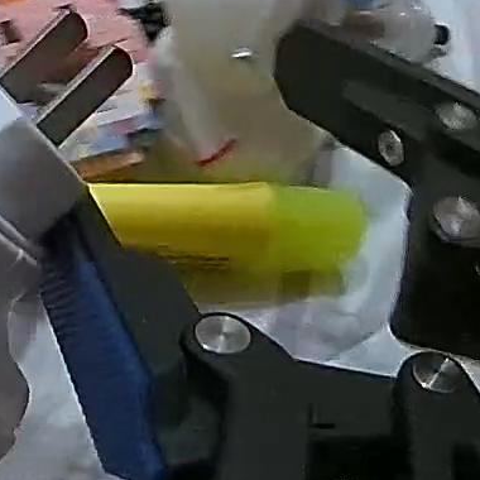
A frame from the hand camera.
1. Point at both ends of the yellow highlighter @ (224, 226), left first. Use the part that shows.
(84, 211) and (363, 236)
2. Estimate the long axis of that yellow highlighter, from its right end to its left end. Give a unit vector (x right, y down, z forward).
[-0.89, -0.10, -0.44]
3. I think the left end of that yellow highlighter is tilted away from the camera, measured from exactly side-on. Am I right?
No.
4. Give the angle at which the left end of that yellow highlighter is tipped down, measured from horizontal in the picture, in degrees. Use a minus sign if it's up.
-5
